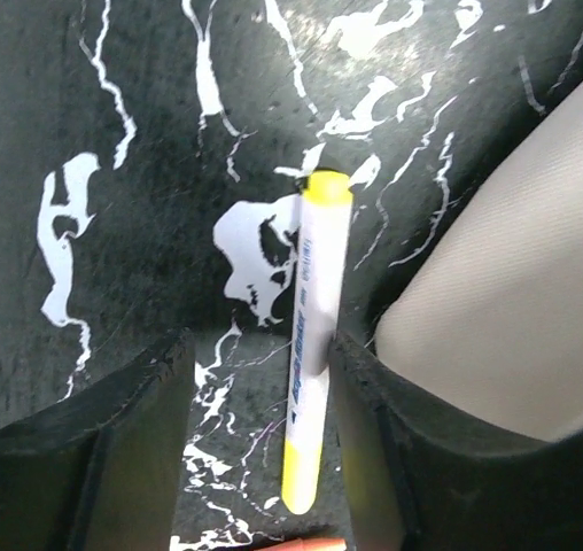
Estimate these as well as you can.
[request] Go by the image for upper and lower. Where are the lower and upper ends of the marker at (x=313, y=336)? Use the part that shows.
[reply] (x=295, y=513) and (x=329, y=170)
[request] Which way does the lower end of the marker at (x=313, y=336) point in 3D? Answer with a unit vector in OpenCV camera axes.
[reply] (-0.06, 0.88, 0.47)
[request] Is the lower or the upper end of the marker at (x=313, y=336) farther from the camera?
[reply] the lower end
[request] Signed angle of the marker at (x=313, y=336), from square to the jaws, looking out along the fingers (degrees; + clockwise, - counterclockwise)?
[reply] 2
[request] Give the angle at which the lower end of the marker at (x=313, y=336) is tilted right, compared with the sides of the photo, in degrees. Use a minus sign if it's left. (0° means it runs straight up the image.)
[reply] -6
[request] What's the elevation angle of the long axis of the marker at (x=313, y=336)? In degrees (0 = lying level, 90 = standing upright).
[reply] 2°
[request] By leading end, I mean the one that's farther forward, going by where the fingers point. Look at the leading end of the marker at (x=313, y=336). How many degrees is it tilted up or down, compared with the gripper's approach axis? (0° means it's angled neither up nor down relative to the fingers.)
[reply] up by 68°
